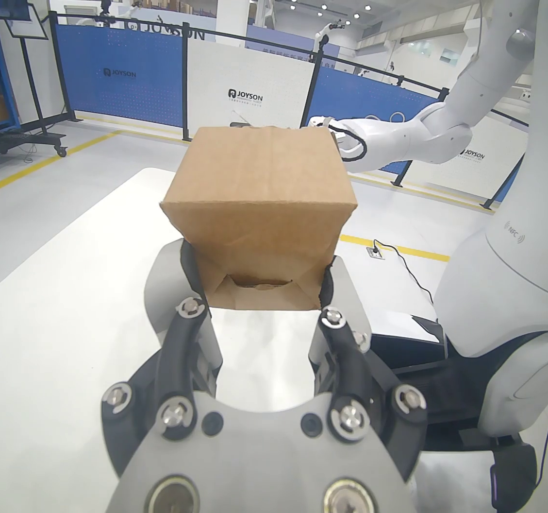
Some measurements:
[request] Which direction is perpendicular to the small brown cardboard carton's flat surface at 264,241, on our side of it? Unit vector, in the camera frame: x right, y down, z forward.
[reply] [-0.02, 0.78, -0.63]
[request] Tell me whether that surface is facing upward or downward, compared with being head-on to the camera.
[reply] Downward.
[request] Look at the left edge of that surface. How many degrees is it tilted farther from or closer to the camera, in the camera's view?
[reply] 4° farther from the camera.
